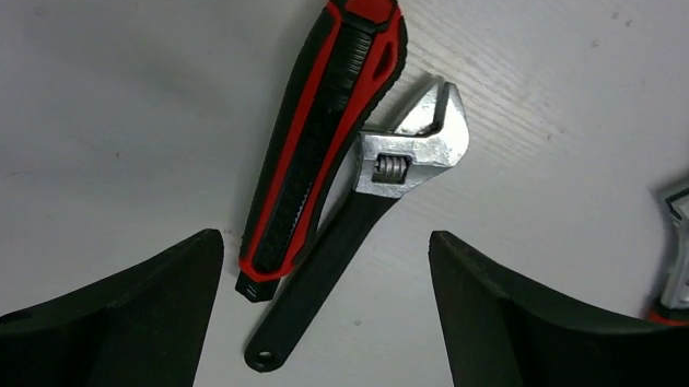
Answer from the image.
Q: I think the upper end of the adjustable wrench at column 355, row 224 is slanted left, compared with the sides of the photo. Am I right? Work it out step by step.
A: Ends: upper column 458, row 87; lower column 248, row 365
Result: no
